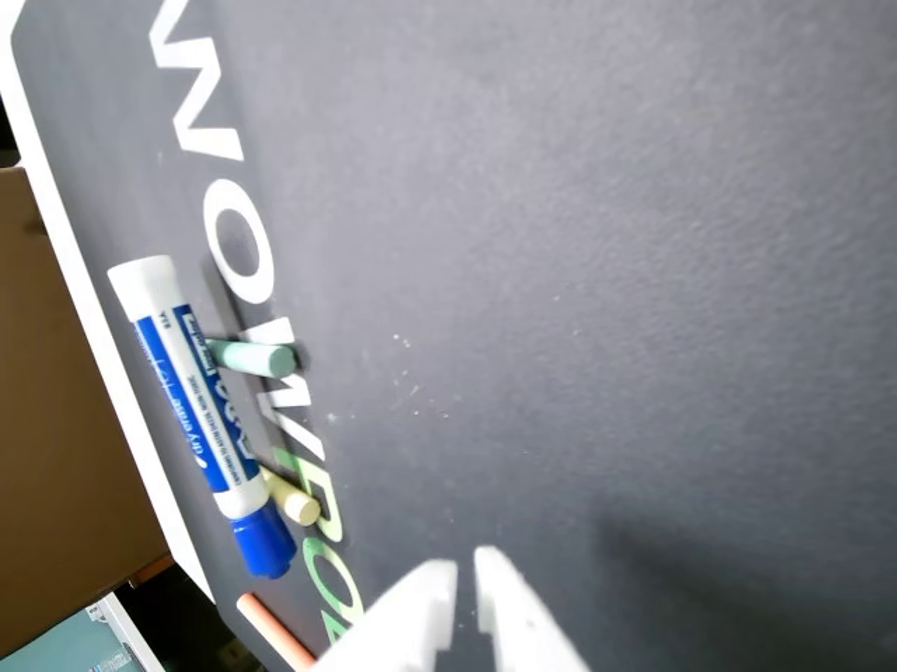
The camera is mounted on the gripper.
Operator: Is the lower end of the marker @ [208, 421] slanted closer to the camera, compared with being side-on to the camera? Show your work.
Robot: Ends: lower [279, 576]; upper [135, 260]
Axis, upper to lower (right, down, forward): [0.31, 0.93, 0.19]
Result: No.
